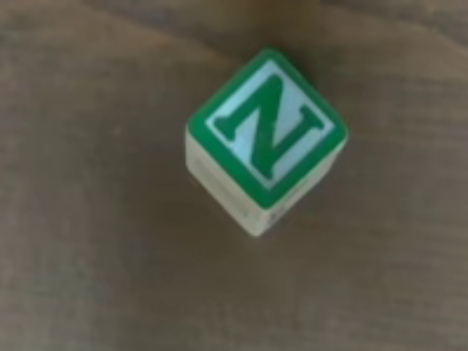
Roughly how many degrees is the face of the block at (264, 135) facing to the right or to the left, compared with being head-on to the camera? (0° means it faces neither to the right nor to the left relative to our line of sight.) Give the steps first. Normal (right, down, forward): x=0.07, y=-0.30, z=-0.95
Result: Right by 6°.
